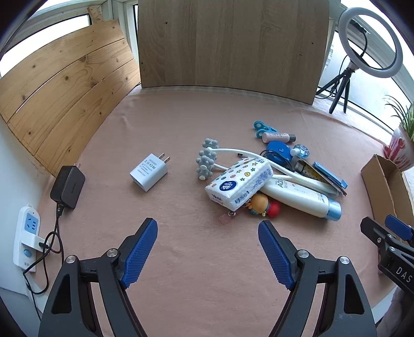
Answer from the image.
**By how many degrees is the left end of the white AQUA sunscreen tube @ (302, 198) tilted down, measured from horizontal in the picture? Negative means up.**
-22

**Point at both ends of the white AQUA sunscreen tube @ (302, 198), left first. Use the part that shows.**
(262, 183) and (341, 214)

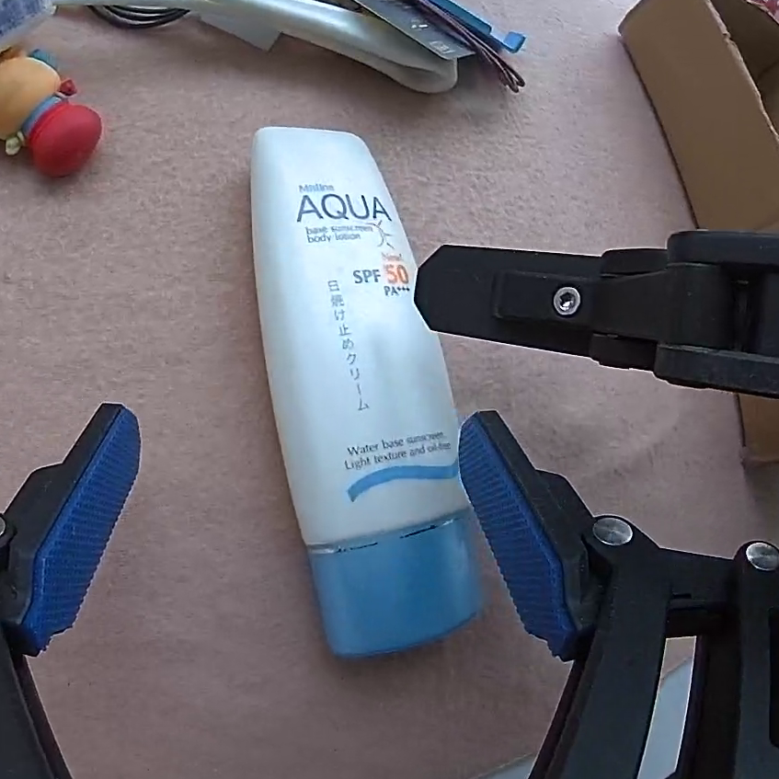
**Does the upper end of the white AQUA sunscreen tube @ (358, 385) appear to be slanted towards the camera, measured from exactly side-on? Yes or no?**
no

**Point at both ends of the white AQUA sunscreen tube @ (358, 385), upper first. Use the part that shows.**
(295, 120) and (416, 648)

